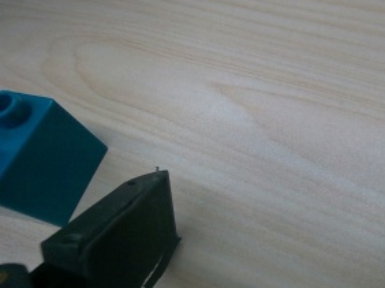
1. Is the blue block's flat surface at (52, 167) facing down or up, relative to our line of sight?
Down
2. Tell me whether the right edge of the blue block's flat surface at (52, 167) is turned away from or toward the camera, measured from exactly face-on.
Away
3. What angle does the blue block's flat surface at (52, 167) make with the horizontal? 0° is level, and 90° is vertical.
88 degrees
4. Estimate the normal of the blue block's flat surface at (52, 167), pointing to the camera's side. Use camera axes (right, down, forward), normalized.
x=0.91, y=0.18, z=-0.38
